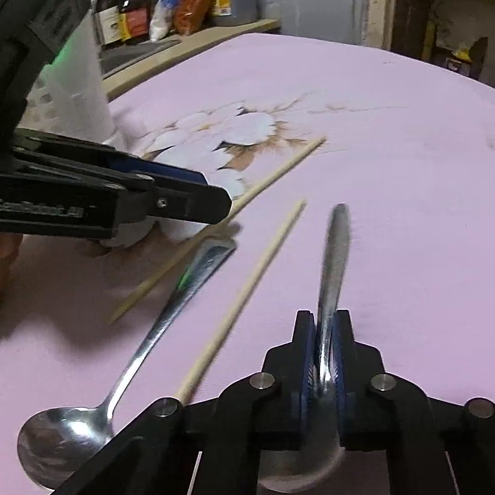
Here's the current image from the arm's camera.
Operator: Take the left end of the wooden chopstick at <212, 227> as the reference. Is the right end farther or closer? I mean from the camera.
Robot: farther
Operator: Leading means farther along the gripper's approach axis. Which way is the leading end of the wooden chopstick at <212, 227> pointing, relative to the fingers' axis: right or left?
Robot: right
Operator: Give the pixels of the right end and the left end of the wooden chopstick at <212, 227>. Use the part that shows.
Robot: <325, 138> and <108, 323>
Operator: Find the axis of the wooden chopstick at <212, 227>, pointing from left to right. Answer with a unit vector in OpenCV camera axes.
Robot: (0.67, -0.63, 0.39)
